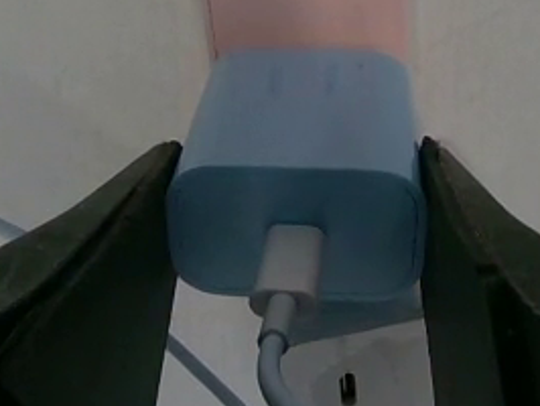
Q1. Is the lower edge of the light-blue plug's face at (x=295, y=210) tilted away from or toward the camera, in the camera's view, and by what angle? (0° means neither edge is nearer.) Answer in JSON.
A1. {"direction": "away", "degrees": 32}

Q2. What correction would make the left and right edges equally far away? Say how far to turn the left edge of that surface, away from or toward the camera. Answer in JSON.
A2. {"turn": "toward", "degrees": 6}

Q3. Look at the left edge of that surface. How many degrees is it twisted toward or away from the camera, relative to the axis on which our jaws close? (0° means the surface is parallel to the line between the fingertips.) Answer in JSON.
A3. {"direction": "away", "degrees": 3}

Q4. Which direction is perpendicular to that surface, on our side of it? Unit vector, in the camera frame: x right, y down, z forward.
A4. x=-0.12, y=0.52, z=-0.84

